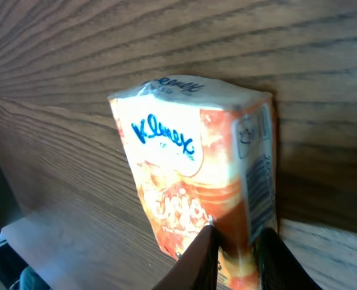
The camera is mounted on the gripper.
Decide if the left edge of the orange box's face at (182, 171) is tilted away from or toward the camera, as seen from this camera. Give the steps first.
Normal (right, down, forward): (-0.71, 0.37, -0.60)
Result: away
